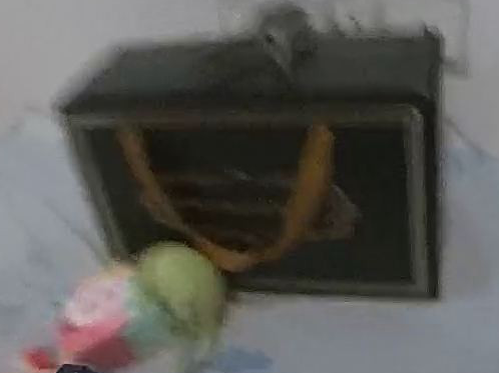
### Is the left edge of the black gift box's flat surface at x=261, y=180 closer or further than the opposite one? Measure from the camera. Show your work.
Normal (right, down, forward): (-0.28, 0.60, -0.75)
Result: Further

